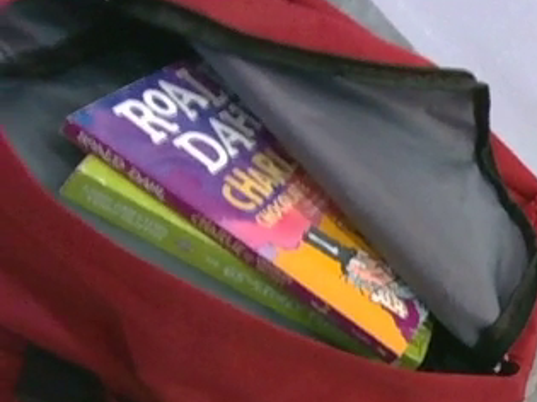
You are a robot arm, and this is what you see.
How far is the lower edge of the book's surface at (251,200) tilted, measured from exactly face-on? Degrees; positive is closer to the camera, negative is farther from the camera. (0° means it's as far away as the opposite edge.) 38
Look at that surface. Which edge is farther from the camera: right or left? right
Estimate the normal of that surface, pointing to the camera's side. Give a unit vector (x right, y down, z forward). [0.43, -0.56, -0.71]
